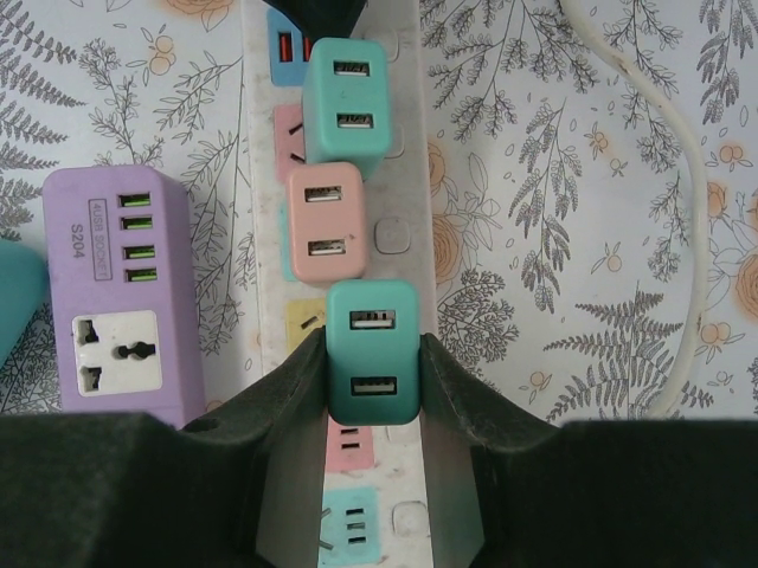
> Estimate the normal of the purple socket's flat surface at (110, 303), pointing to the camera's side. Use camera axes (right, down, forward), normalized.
x=0.10, y=0.01, z=-0.99
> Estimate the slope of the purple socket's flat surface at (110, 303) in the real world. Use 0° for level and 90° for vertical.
1°.
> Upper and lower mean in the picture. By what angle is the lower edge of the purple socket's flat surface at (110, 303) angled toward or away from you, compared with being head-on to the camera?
Away from me by 3°.
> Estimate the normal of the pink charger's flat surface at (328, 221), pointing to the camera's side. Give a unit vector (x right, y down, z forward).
x=0.03, y=0.00, z=-1.00
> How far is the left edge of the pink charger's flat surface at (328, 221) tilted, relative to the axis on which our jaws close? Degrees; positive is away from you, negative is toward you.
-2
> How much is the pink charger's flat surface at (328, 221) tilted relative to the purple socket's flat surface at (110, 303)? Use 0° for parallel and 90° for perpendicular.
4°.
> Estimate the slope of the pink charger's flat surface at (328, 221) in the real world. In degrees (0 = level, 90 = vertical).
4°.
